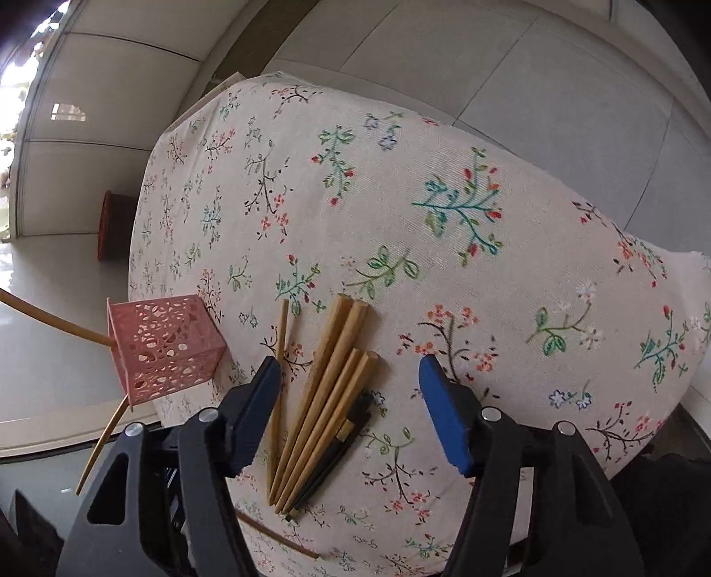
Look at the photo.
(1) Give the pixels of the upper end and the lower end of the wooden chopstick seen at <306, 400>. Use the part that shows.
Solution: <345, 294> and <268, 503>
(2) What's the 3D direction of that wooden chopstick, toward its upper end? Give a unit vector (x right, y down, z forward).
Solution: (0.35, -0.91, -0.24)
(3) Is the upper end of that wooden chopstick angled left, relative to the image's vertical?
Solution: no
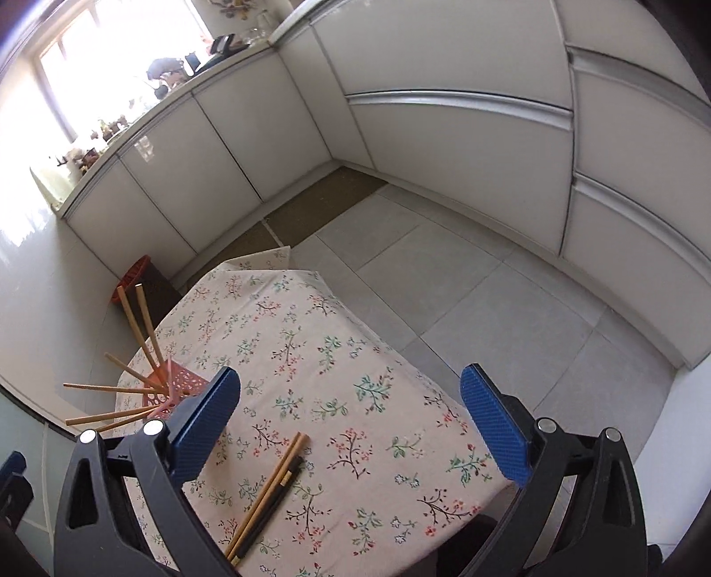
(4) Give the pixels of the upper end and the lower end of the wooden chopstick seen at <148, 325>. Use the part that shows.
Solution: <138, 284> and <162, 365>
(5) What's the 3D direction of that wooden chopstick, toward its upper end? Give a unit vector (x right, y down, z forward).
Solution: (-0.03, -0.95, -0.32)
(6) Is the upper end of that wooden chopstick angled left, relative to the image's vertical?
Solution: yes
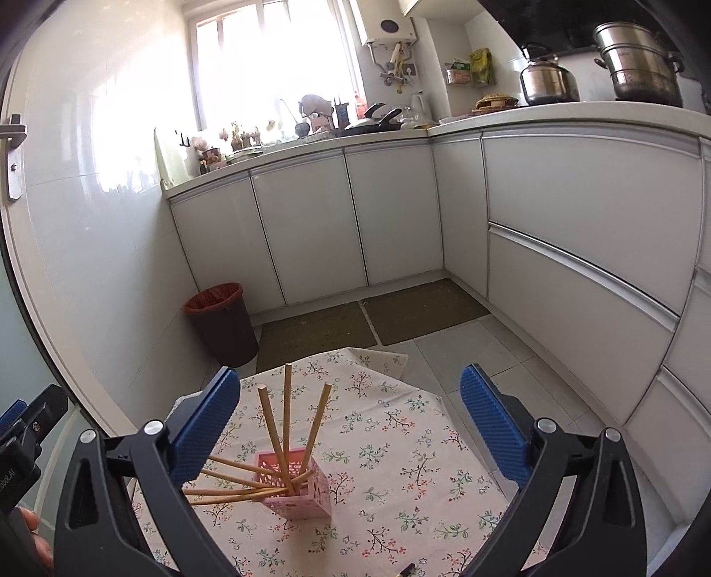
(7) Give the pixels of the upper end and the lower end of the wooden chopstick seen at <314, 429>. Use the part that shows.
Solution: <328, 383> and <301, 475>
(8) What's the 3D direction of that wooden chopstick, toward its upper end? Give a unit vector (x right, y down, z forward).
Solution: (0.28, -0.96, -0.06)
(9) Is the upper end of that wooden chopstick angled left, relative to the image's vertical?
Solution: no
